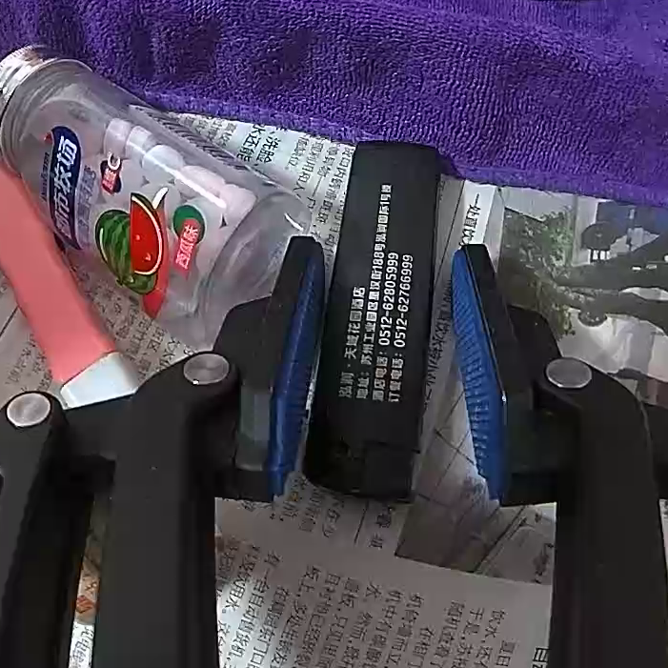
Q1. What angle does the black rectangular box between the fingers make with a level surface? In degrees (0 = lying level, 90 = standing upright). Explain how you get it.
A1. Ends: upper (400, 142); lower (354, 495)
Axis, lower to upper (right, down, forward): x=0.15, y=-0.96, z=0.24
Up: x=-0.05, y=-0.28, z=-0.96
Result: 2 degrees

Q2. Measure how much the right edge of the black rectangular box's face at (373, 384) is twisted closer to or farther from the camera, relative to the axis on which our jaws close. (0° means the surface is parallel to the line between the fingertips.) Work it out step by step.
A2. Normal (right, down, forward): x=-0.05, y=-0.19, z=-0.98
Line between the fingertips: x=1.00, y=0.02, z=-0.09
Result: 2 degrees farther

